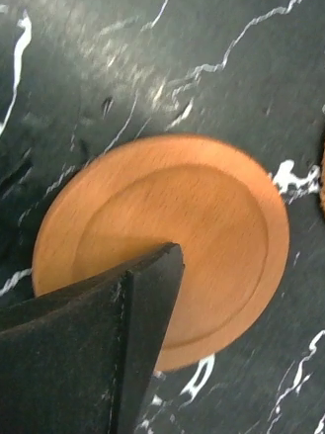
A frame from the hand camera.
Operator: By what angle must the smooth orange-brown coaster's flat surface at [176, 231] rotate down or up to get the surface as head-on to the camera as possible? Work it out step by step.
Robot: Normal (right, down, forward): (0.16, 0.36, -0.92)
Result: turn it up by 23°
